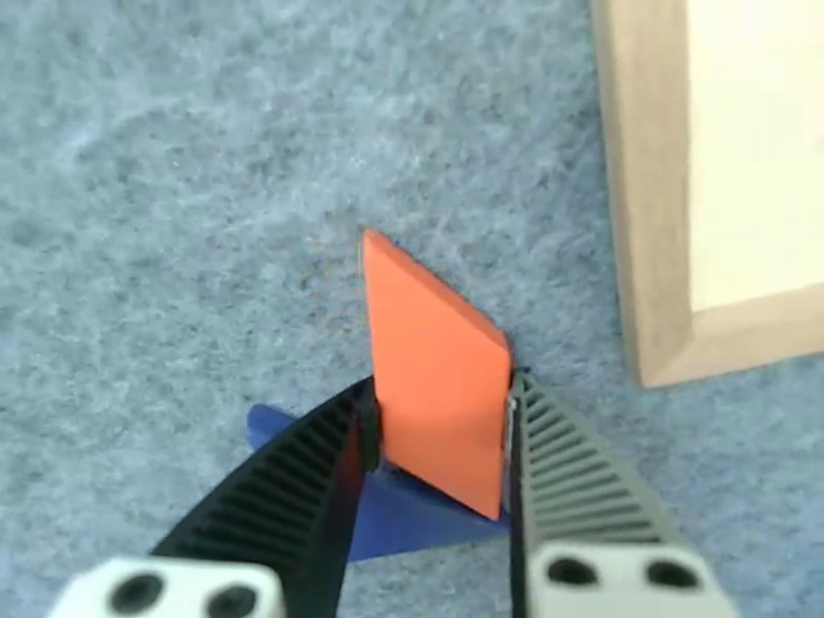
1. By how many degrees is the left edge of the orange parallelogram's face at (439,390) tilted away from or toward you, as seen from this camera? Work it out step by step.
Normal (right, down, forward): x=-0.06, y=0.50, z=-0.86
Result: away by 2°
